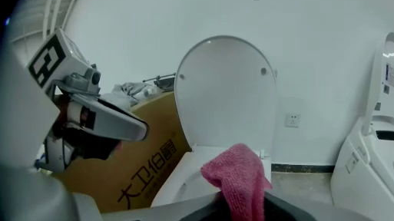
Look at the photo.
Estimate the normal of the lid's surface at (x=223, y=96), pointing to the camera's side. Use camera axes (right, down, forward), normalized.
[-0.52, 0.30, -0.80]
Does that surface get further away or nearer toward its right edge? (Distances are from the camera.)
nearer
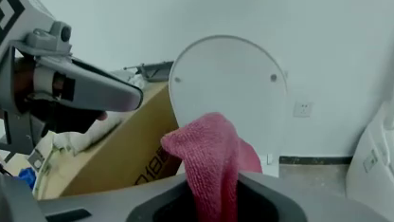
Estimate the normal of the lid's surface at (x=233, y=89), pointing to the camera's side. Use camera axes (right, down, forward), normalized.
[-0.40, 0.53, -0.75]
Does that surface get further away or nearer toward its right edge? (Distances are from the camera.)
nearer
